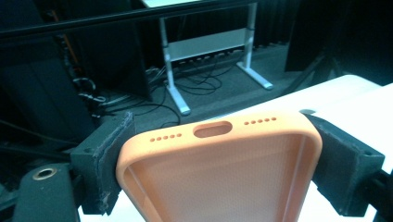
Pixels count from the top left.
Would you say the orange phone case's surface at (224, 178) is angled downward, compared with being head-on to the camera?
Yes.
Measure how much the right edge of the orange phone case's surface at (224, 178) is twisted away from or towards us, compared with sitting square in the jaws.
3 deg away.
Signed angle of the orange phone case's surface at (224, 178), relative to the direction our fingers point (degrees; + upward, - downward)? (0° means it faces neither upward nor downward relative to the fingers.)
-18
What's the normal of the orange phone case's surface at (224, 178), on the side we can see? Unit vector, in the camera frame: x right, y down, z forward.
[0.06, 0.58, -0.81]
